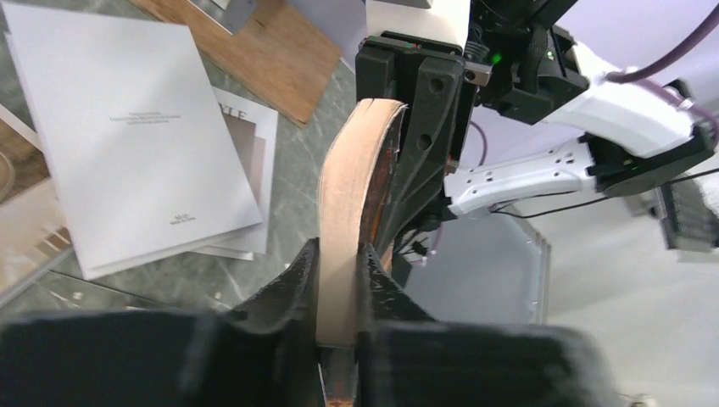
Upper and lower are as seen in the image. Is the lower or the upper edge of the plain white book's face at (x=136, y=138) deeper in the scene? Upper
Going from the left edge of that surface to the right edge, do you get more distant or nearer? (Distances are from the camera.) More distant
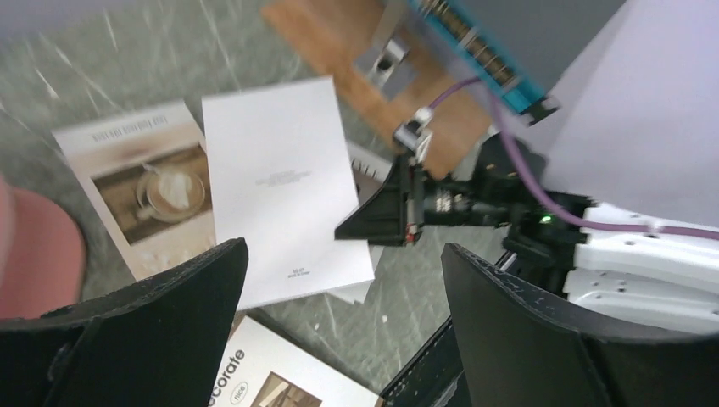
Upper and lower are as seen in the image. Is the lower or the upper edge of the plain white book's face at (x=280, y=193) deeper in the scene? Upper
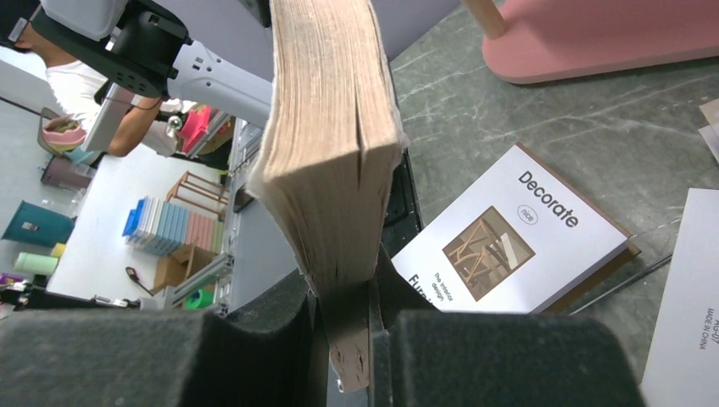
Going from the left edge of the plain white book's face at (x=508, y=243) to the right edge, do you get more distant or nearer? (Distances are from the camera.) Nearer
